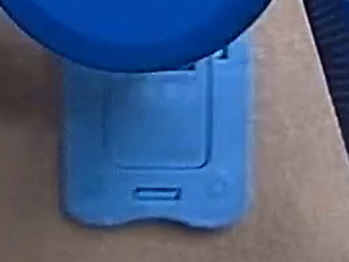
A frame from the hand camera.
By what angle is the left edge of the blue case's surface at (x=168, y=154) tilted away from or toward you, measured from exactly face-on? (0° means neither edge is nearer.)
2 degrees away from me
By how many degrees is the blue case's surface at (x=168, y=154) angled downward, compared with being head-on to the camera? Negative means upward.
11
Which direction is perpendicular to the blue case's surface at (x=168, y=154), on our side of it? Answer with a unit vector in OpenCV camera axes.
(-0.02, 0.17, -0.99)
